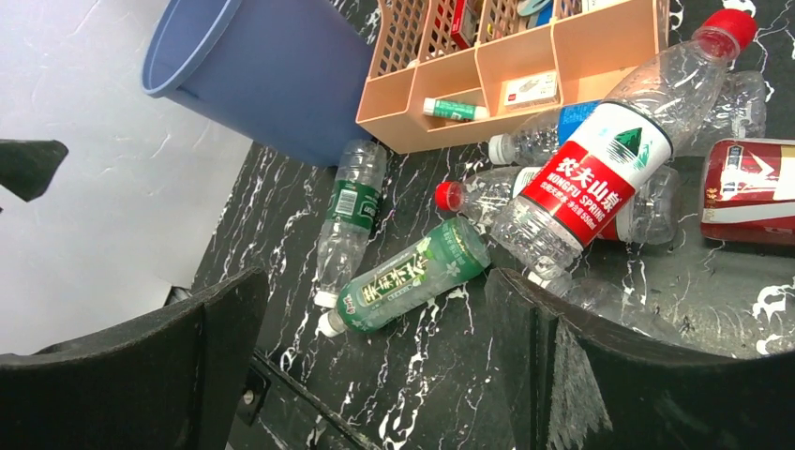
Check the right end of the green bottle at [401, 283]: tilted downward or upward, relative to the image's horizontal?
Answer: up
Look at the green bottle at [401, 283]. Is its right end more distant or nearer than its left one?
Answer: nearer
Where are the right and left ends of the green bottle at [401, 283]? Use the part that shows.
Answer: [480, 237] and [320, 331]
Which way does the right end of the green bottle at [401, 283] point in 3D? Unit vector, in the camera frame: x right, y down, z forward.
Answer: [0.76, -0.51, -0.40]
